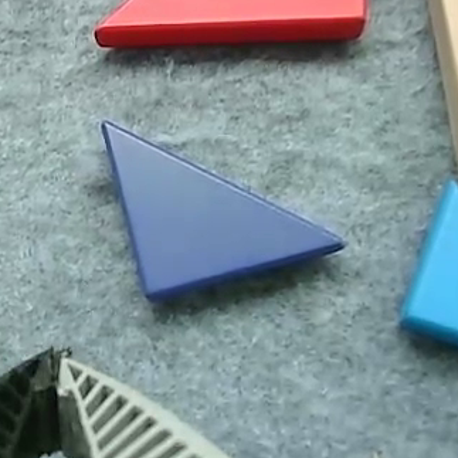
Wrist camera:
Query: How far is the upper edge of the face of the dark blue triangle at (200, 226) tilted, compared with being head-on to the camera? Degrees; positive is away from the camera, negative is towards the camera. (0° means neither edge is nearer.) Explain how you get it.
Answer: Normal (right, down, forward): x=0.02, y=-0.29, z=-0.96
Result: 17
